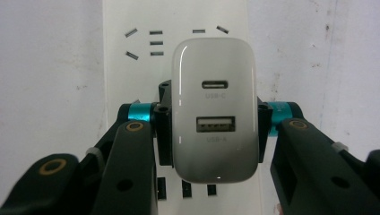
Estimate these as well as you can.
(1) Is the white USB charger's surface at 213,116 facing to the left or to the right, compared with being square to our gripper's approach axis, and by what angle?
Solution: 0 degrees
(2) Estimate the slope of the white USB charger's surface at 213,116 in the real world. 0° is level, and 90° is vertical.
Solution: 4 degrees
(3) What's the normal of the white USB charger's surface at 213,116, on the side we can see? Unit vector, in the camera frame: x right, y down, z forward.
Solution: (0.01, -0.02, -1.00)
